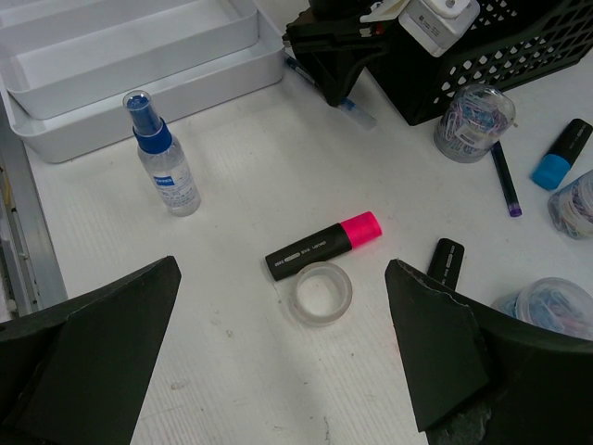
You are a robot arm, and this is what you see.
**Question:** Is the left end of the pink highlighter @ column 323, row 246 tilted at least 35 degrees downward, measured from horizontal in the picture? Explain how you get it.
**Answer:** Ends: left column 268, row 270; right column 378, row 222
Result: no

